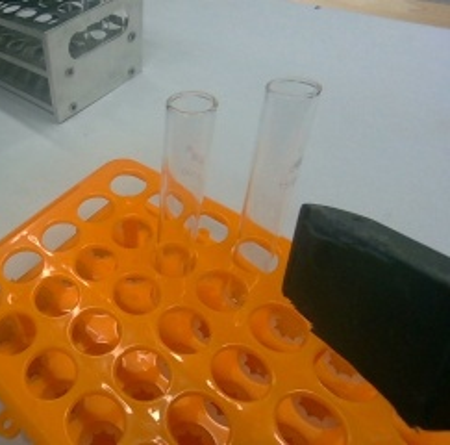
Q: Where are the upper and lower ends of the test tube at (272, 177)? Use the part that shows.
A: (296, 78) and (250, 268)
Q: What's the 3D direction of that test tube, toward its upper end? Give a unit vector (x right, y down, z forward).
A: (0.10, -0.71, -0.69)
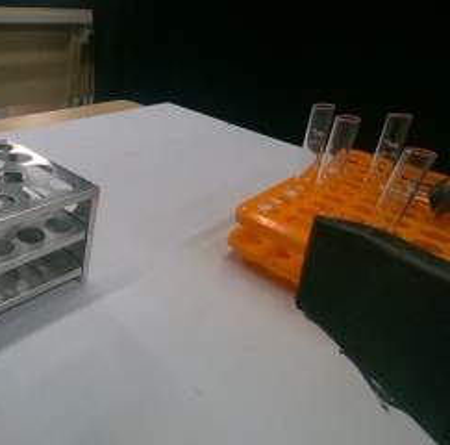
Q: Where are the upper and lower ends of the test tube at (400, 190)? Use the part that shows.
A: (421, 148) and (380, 228)
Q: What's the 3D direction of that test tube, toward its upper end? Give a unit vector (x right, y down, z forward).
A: (0.22, -0.86, -0.46)
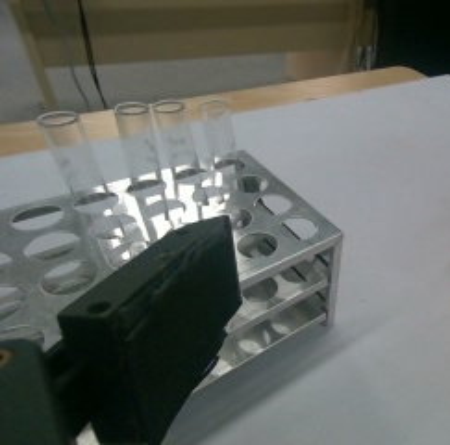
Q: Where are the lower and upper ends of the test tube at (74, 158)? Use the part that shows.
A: (93, 201) and (55, 111)
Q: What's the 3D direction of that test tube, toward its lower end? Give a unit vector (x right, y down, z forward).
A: (0.09, 0.72, 0.69)
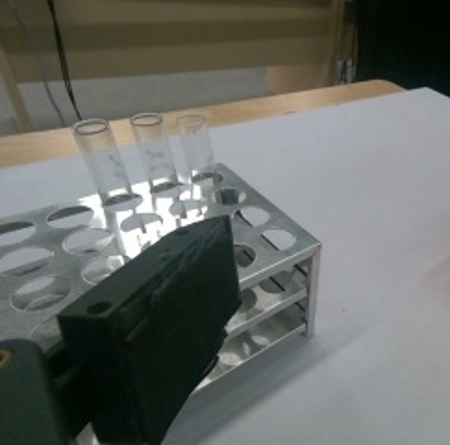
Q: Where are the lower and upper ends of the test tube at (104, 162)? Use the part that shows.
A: (119, 202) and (87, 119)
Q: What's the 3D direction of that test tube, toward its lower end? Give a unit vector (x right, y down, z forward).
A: (0.14, 0.79, 0.59)
